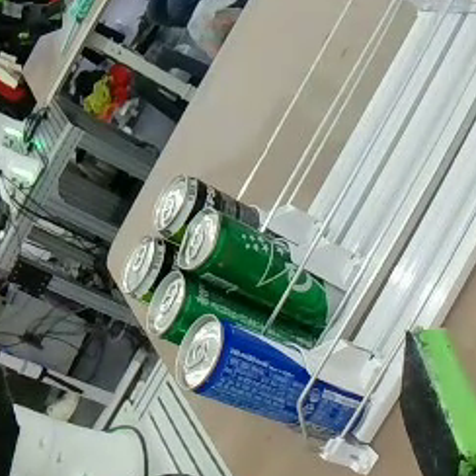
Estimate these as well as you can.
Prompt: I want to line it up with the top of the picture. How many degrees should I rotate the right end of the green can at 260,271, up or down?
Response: turn it 31° up

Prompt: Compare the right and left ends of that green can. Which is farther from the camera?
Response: right

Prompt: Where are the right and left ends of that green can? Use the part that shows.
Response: 332,314 and 187,228

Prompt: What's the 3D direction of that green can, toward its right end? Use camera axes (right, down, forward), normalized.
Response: (0.75, 0.46, 0.48)

